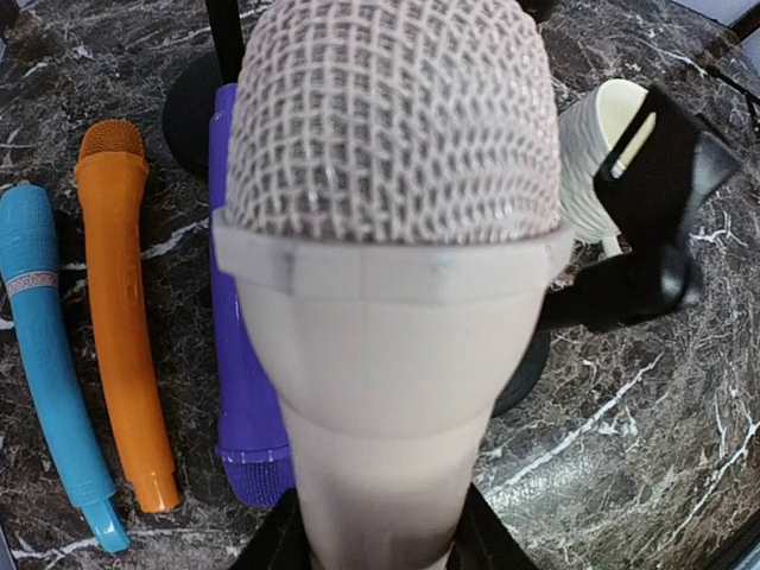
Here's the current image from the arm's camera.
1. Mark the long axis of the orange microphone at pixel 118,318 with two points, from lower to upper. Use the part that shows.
161,511 and 112,120
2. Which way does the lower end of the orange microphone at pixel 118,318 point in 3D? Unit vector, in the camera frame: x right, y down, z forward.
(0.18, 0.98, -0.07)
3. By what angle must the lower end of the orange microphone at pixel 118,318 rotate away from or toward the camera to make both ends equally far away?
turn it away from the camera by 7°
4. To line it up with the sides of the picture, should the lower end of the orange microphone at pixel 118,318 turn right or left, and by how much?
turn it left by 7°
